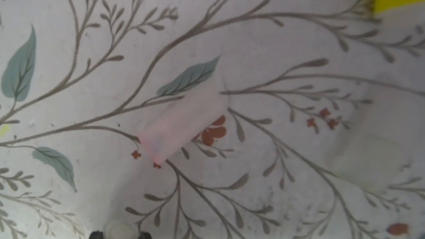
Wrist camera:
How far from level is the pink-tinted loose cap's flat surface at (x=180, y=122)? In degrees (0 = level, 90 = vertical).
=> 1 degree
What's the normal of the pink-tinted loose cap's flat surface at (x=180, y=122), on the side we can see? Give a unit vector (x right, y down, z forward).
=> (0.32, 0.12, -0.94)
